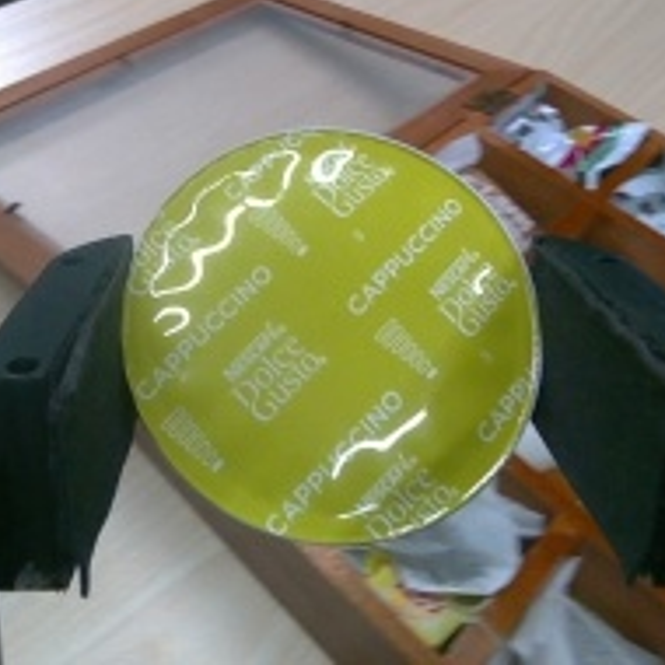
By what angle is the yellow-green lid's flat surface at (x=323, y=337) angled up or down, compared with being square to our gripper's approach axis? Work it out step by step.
Normal (right, down, forward): [0.05, -0.15, -0.99]
Fingers: [-0.09, -0.41, 0.91]
Result: 32 degrees up

